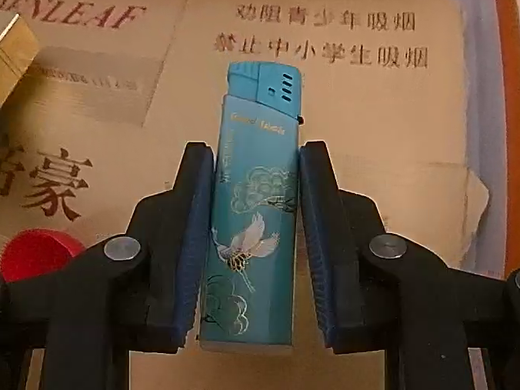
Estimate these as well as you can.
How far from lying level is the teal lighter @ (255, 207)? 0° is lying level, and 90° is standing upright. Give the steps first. Ends: upper (267, 62); lower (243, 351)
Axis, lower to upper (right, down, forward): (0.07, -0.95, 0.29)
Up: (-0.10, -0.23, -0.97)
Result: 4 deg
